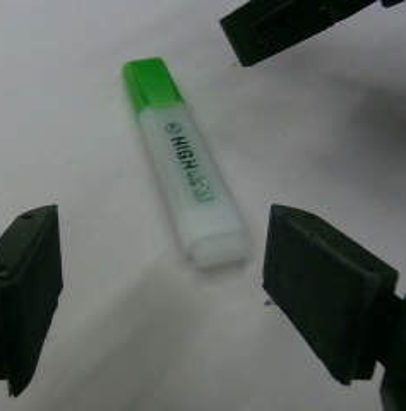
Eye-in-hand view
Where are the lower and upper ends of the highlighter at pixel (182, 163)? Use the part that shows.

(224, 267) and (138, 57)

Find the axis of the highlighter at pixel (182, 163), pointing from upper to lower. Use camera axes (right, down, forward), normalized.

[0.33, 0.81, -0.49]

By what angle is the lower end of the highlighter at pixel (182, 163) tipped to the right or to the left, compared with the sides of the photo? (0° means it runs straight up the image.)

22° to the right

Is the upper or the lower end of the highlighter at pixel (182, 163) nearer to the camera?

the lower end

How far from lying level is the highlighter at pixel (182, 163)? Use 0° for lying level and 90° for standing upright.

2°

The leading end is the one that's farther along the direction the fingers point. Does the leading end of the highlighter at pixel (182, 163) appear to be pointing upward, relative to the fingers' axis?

yes

